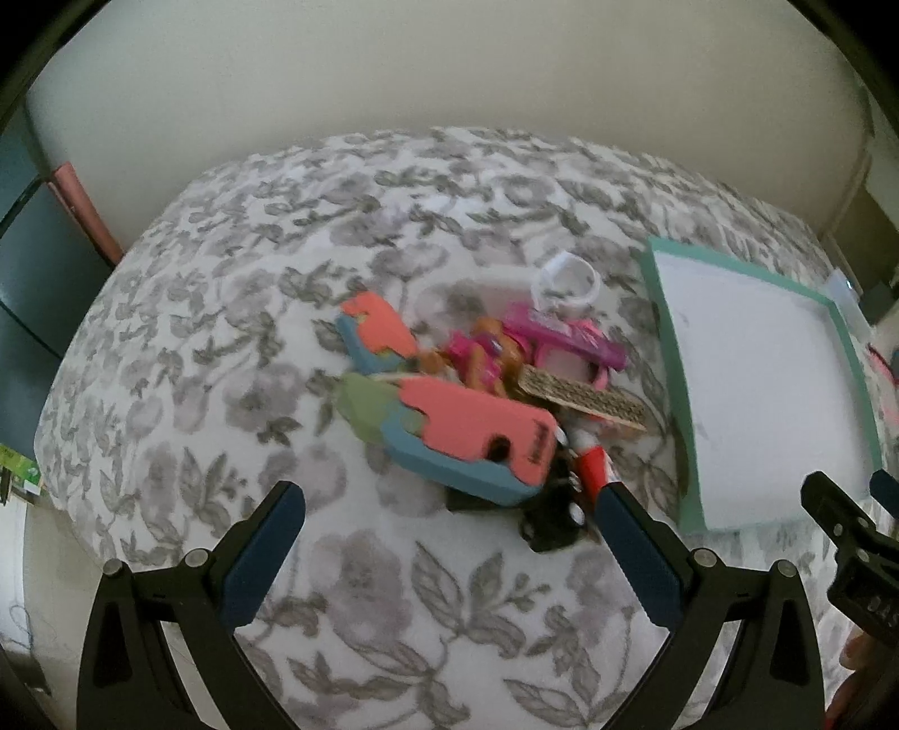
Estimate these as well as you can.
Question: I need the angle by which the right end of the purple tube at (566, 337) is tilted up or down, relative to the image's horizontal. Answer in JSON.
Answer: {"direction": "down", "degrees": 22}

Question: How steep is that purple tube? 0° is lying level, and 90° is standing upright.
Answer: 11°.

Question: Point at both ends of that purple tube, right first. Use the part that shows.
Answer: (627, 362) and (505, 314)

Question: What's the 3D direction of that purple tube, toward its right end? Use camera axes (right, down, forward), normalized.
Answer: (0.94, 0.33, -0.06)

